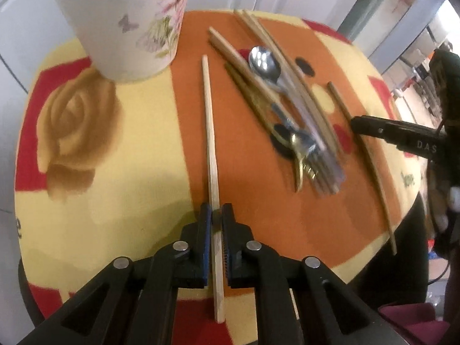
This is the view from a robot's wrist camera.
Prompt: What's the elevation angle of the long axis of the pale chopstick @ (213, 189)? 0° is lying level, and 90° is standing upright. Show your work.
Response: Ends: upper (206, 55); lower (221, 323)
Axis, lower to upper (right, down, forward): x=-0.08, y=-0.95, z=0.29
Up: x=0.21, y=-0.28, z=-0.94
Result: 1°.

